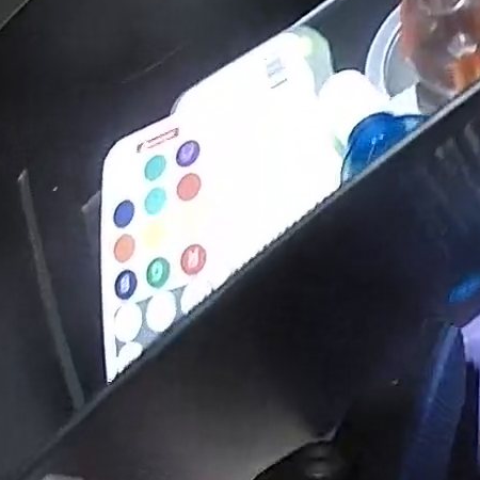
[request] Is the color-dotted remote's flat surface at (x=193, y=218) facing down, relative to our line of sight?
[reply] No.
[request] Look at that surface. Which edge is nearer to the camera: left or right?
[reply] Right.
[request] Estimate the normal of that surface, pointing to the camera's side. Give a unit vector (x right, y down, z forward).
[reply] (-0.46, -0.38, -0.80)
